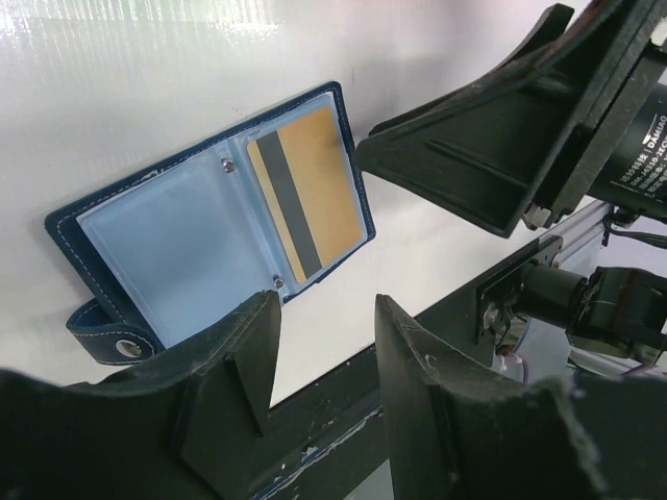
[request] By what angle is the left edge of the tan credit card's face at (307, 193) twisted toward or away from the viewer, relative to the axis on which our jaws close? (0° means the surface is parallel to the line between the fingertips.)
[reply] 43° toward the viewer
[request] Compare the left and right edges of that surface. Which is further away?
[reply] the right edge
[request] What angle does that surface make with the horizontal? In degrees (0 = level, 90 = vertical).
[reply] 1°
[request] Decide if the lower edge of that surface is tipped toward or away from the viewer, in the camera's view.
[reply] away from the viewer
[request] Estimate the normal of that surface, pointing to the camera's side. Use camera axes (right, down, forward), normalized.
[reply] [0.66, 0.24, -0.71]
